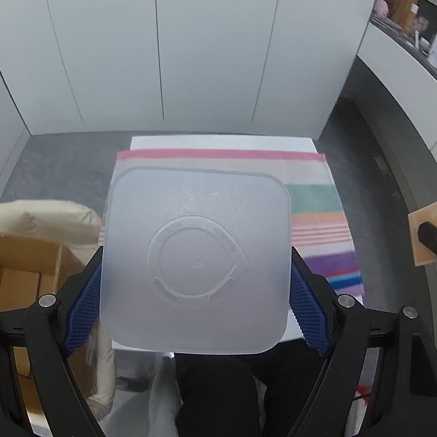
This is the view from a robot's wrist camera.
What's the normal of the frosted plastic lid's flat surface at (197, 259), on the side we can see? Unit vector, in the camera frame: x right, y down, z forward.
[0.09, -0.13, -0.99]

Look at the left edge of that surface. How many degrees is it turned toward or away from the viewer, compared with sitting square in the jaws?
1° away

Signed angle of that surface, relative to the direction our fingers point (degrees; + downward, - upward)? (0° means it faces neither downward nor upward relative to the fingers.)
-30

